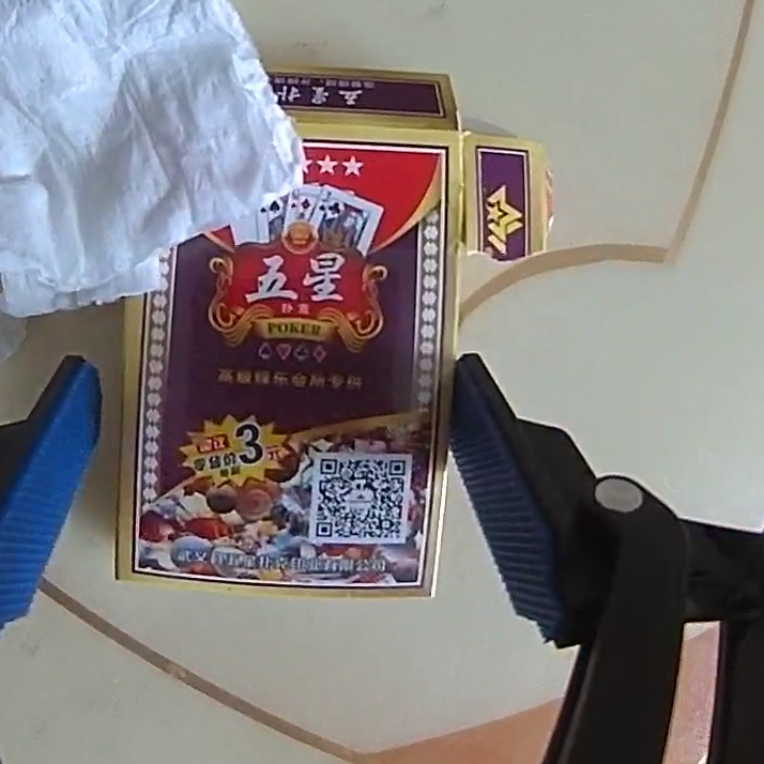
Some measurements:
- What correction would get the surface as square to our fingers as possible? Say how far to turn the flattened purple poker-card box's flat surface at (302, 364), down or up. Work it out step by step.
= Normal (right, down, forward): (0.12, 0.13, -0.98)
Fingers: (-0.16, -0.51, 0.85)
Result: Turn it 23 degrees down
